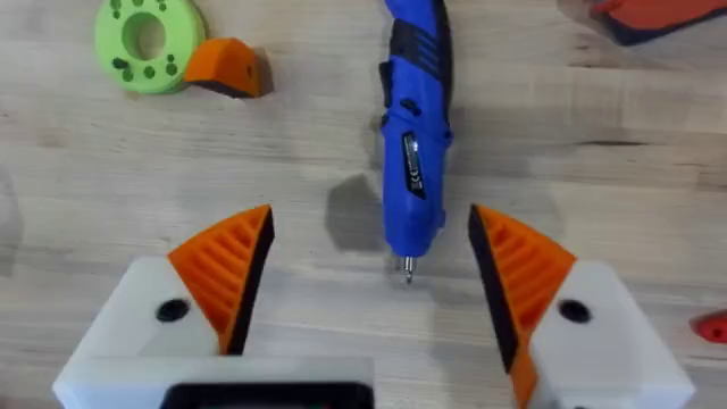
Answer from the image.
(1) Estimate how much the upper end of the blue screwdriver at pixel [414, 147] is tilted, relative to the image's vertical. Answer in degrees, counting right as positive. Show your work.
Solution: Ends: upper [422, 0]; lower [407, 282]
Result: 3
